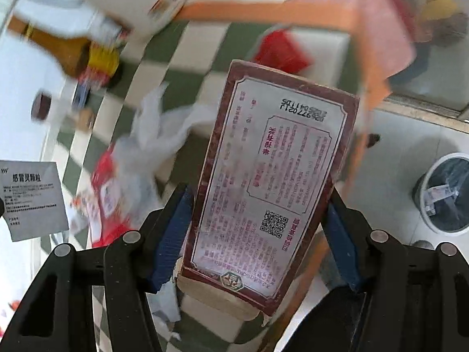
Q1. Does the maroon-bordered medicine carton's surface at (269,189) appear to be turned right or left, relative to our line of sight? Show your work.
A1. Normal (right, down, forward): (-0.36, 0.28, -0.89)
Result: left

